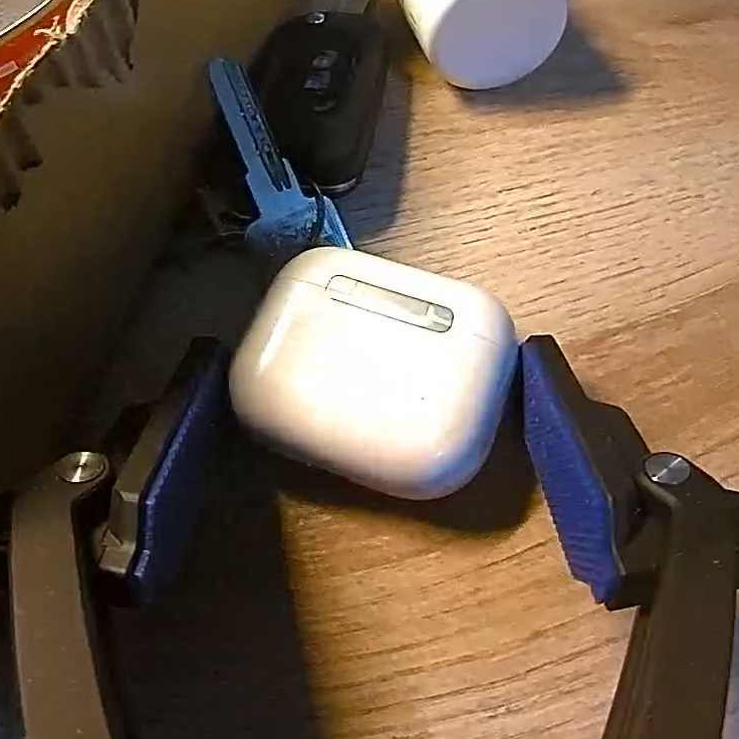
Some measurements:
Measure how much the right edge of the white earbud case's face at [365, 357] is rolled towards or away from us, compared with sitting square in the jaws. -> 4 degrees towards
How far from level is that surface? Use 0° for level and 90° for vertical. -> 1 degree
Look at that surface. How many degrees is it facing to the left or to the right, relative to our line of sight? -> 4 degrees left
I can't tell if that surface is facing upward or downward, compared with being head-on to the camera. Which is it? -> Up
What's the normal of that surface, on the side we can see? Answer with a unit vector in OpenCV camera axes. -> (-0.06, -0.36, -0.93)
